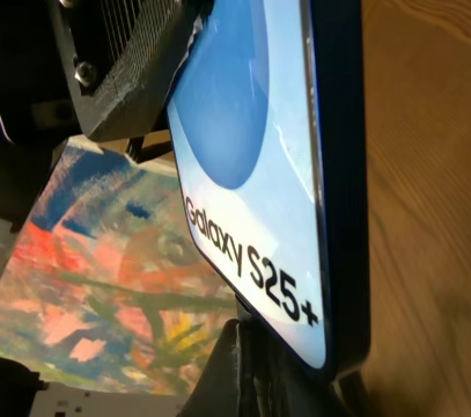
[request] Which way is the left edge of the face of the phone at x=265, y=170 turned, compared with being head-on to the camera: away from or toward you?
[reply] Away
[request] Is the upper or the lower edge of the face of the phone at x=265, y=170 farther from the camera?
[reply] Lower
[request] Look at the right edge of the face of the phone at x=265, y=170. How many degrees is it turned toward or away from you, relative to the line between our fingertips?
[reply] Toward by 61°
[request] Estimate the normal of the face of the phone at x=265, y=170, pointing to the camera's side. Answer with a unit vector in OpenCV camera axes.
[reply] [-0.89, 0.25, -0.38]
